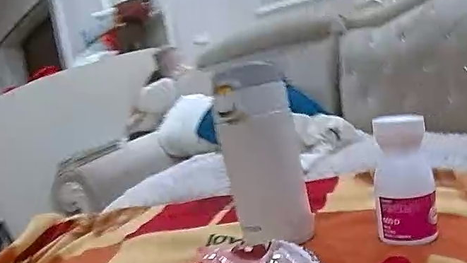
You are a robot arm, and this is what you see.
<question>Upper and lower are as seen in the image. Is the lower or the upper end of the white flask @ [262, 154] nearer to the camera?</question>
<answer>The upper end.</answer>
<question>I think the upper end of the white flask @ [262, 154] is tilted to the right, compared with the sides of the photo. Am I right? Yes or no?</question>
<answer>No.</answer>
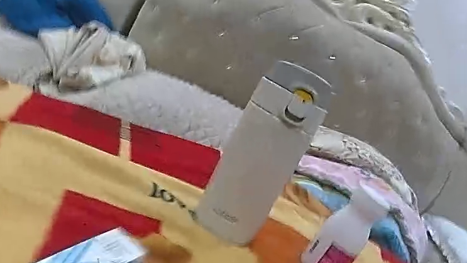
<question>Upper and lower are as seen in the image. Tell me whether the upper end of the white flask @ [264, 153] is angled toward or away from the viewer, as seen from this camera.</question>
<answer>Toward the viewer.</answer>
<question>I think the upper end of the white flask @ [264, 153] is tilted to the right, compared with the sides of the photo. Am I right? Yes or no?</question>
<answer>Yes.</answer>
